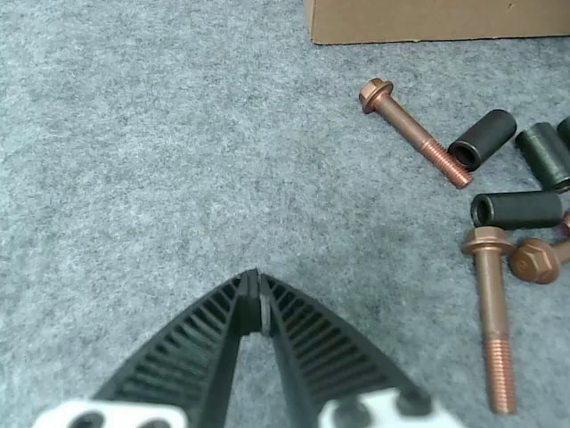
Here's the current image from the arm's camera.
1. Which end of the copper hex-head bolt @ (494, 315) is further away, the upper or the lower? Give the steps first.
Ends: upper (483, 226); lower (504, 414)
Axis, lower to upper (right, down, forward): [0.10, -0.90, 0.42]
Result: The upper end.
